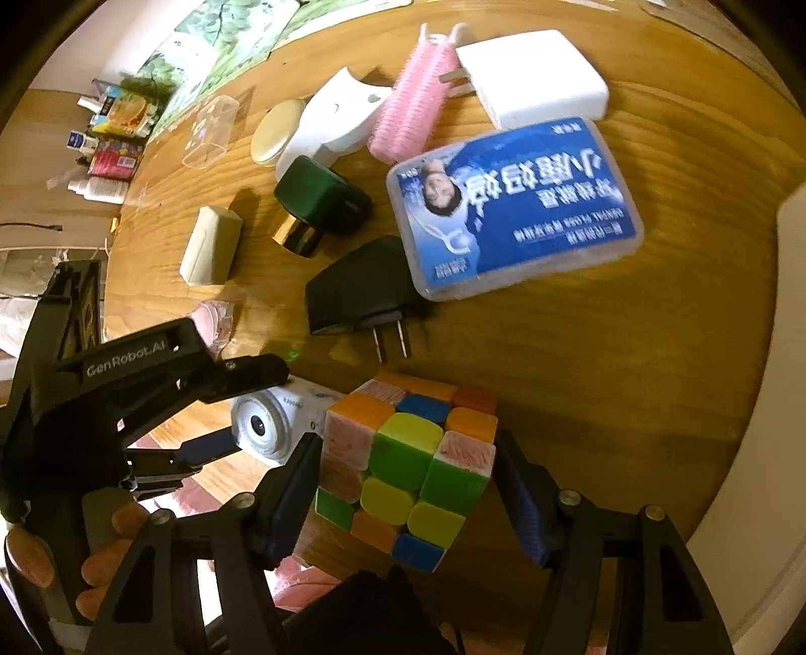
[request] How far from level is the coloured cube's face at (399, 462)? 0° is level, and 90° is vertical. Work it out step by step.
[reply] Normal (right, down, forward): (-0.38, 0.15, -0.91)
Up: (-0.39, 0.02, -0.92)
Result: 7°
